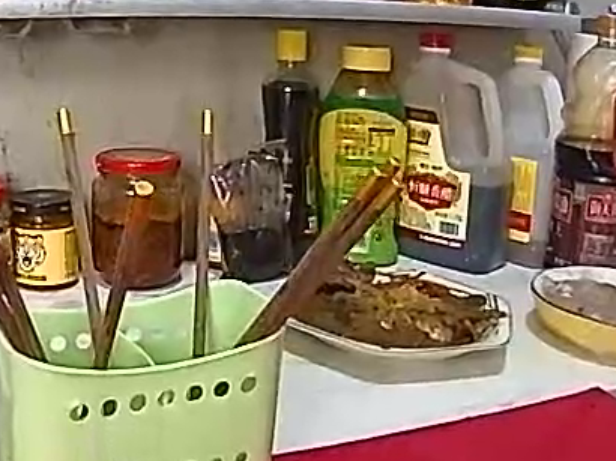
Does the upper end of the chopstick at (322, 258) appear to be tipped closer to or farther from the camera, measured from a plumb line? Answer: closer
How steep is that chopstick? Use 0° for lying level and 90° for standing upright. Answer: 56 deg
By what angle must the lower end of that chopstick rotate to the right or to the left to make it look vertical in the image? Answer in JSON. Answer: {"turn": "right", "degrees": 40}
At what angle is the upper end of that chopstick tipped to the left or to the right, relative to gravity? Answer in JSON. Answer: {"direction": "right", "degrees": 33}
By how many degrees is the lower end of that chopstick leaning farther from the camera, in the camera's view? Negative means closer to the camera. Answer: 22
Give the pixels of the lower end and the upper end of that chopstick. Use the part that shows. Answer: (242, 351) and (399, 164)
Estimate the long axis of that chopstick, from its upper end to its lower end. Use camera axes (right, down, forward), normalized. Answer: x=-0.59, y=0.72, z=0.36
